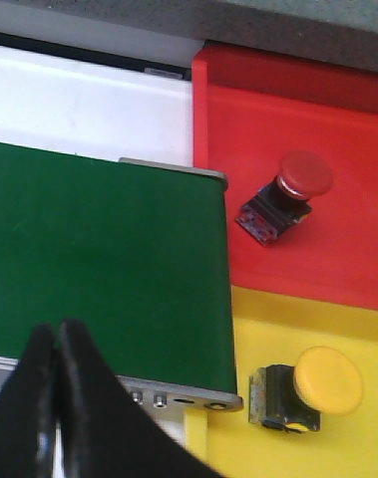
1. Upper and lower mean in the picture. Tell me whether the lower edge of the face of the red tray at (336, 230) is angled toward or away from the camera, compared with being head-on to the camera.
toward
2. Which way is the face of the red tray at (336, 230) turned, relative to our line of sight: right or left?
right
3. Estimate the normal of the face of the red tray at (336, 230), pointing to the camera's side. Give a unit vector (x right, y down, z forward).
(0.33, -0.48, -0.81)
